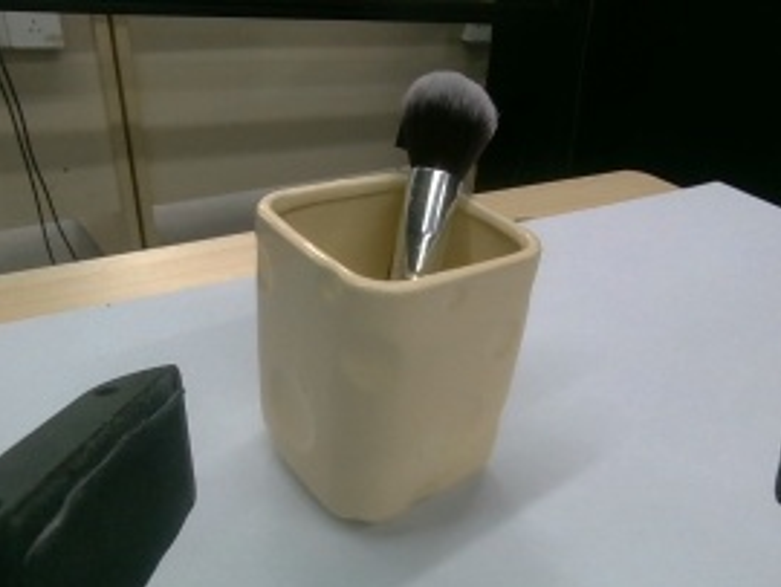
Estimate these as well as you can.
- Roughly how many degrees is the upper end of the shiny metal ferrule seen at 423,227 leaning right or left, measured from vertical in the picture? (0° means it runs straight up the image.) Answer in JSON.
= {"direction": "right", "degrees": 13}
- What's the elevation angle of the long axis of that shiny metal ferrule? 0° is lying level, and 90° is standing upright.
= 56 degrees.
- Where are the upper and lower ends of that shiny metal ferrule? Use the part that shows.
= 437,169 and 409,283
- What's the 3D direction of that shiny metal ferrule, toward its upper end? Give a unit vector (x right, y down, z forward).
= x=0.23, y=-0.97, z=0.05
